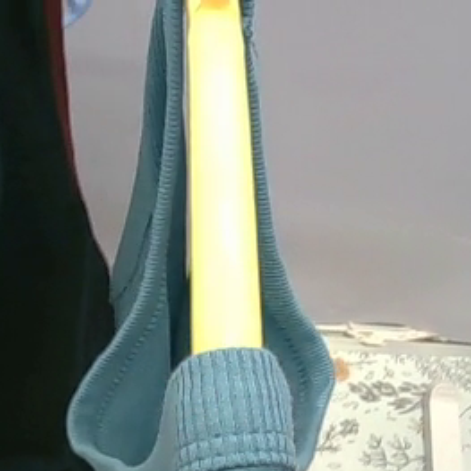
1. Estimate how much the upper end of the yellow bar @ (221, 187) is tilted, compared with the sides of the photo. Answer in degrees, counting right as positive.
-2
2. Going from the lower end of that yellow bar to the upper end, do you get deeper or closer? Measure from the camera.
deeper
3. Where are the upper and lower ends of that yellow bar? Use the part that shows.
(214, 0) and (228, 350)
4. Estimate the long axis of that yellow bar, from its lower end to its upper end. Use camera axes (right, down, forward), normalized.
x=-0.04, y=-0.85, z=0.53
